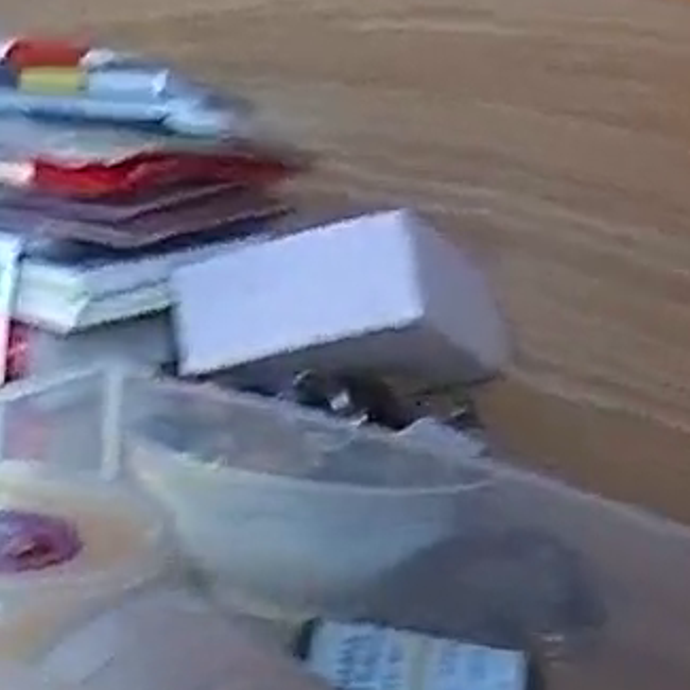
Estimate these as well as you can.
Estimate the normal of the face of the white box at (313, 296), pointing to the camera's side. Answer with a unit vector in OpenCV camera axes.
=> (-0.42, -0.13, -0.90)
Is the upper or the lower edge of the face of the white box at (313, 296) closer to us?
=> lower
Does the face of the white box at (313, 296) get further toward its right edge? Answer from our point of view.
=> no
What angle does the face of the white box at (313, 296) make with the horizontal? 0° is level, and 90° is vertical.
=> 76 degrees
